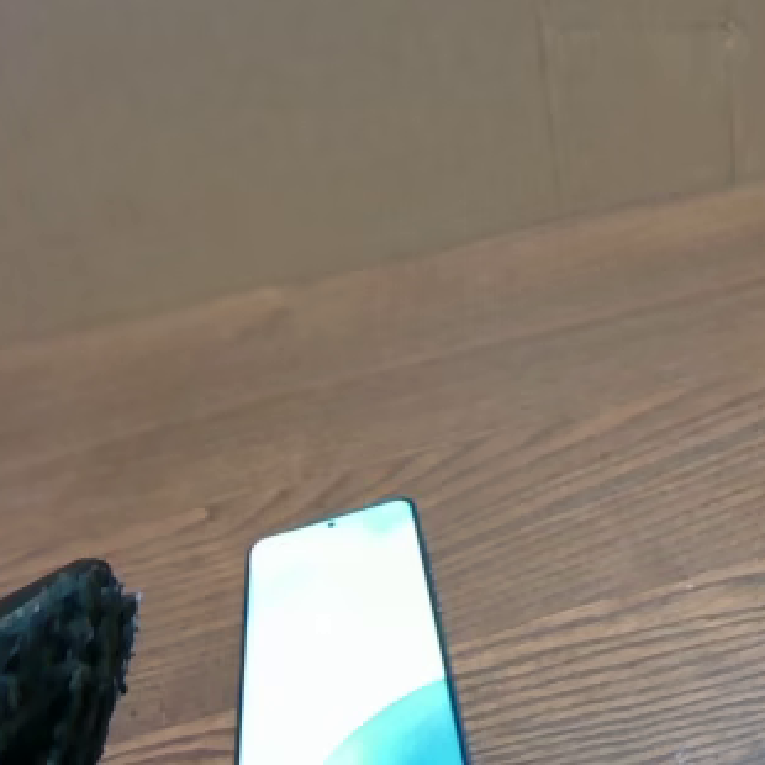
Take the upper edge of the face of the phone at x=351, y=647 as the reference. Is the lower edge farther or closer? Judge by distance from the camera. Closer.
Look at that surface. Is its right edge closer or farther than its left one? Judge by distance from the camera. Closer.
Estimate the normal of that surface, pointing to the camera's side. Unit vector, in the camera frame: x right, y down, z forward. [-0.25, -0.82, -0.51]
